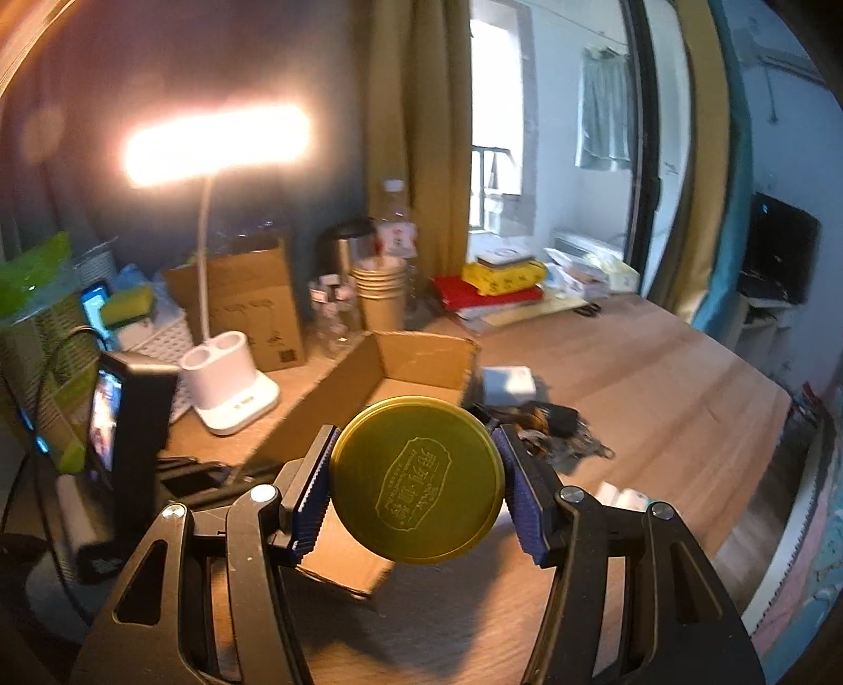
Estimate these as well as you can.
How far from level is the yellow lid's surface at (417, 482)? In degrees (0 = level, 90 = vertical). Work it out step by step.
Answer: Normal (right, down, forward): [-0.03, -0.19, -0.98]
Up: [-0.03, -0.85, -0.52]
Result: 47°
